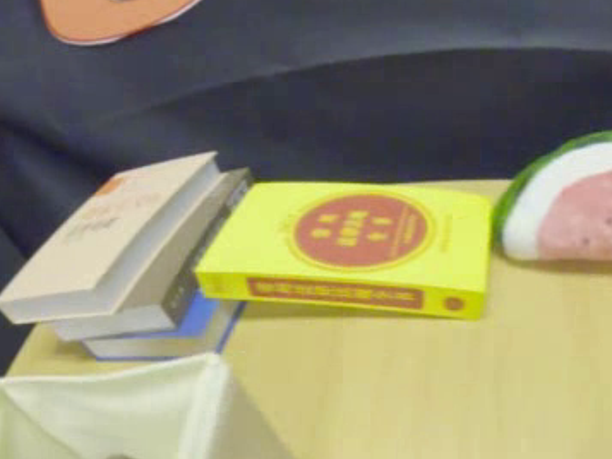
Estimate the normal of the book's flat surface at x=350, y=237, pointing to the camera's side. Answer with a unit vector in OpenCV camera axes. x=-0.12, y=-0.80, z=-0.59
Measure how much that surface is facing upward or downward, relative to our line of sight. Upward by 52°
